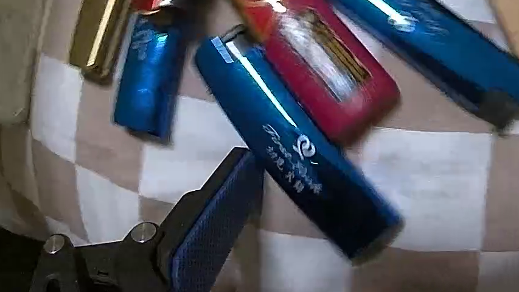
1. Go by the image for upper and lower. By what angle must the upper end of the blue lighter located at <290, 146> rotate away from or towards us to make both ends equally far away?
turn it towards us by 8 degrees
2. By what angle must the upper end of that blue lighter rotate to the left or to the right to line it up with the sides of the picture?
turn it right by 39 degrees
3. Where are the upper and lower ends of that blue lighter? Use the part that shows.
<211, 35> and <381, 247>
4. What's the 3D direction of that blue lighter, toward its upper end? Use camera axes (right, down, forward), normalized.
[-0.60, -0.78, 0.18]
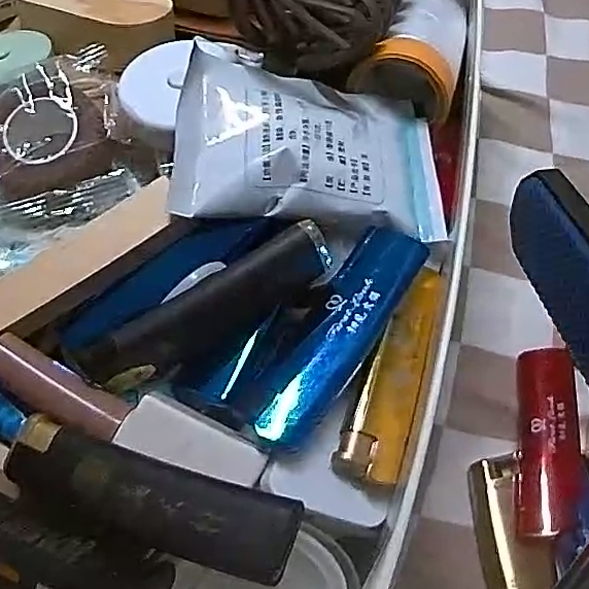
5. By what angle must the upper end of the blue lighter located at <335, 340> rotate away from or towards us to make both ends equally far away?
turn it towards us by 23 degrees
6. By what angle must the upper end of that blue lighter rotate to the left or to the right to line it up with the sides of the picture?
turn it left by 34 degrees
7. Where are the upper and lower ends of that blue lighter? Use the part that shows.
<403, 232> and <261, 442>
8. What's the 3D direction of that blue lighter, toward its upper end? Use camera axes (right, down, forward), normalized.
[0.53, -0.75, 0.39]
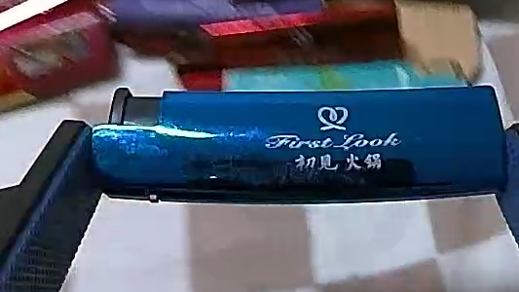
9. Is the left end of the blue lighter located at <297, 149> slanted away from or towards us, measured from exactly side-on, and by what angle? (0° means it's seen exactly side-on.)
away by 1 degree
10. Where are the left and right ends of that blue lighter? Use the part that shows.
<91, 143> and <504, 140>
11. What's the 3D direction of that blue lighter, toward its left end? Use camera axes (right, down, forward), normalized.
[-1.00, 0.00, 0.08]
